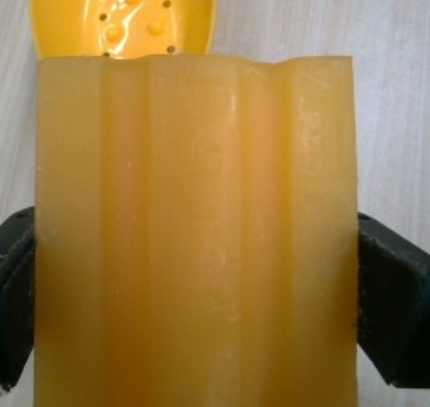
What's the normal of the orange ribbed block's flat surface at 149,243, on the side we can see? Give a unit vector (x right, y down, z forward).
[0.02, 0.00, -1.00]
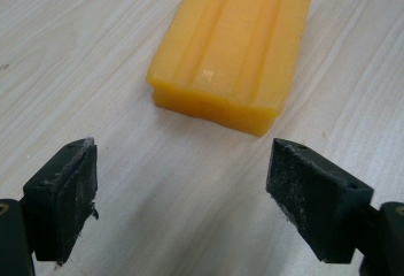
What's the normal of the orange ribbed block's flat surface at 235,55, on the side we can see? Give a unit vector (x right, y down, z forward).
[0.06, -0.35, -0.93]
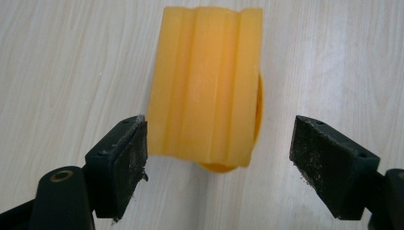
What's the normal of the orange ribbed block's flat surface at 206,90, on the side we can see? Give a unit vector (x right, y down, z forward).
[-0.11, -0.15, -0.98]
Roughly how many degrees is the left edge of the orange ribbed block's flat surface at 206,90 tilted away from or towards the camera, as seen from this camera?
away by 5 deg
